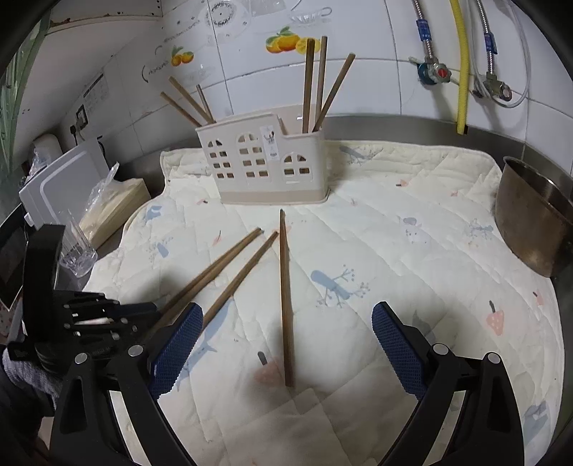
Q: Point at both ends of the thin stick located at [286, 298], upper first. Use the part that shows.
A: [281, 209] and [290, 387]
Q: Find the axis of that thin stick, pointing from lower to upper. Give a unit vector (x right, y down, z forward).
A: [-0.04, -0.62, 0.79]
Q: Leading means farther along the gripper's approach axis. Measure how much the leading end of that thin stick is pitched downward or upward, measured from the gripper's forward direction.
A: 26° up.
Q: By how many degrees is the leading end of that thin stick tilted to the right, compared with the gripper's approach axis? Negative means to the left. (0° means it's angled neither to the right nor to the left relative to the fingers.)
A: -3
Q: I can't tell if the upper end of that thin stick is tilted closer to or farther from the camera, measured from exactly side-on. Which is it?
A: Farther.
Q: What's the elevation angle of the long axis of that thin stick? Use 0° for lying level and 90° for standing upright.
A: 1°.
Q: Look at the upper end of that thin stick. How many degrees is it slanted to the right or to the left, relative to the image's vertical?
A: 3° left.
